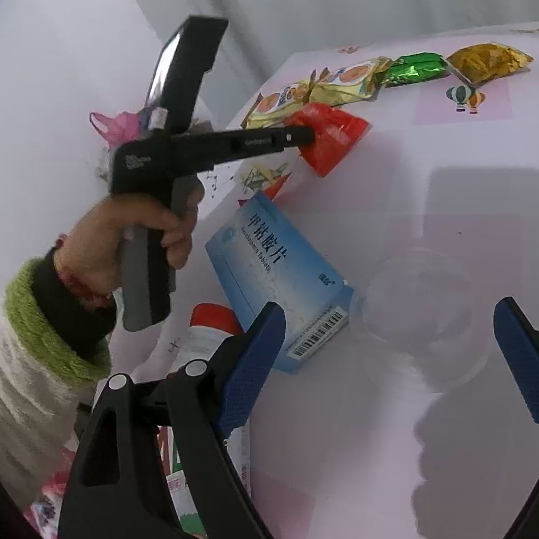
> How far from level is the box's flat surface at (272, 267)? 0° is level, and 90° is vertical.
1 degree
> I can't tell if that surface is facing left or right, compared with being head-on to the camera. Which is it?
left
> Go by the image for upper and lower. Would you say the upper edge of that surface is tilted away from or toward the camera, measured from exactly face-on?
away
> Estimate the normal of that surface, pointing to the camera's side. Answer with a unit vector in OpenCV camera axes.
(-0.57, -0.44, -0.69)
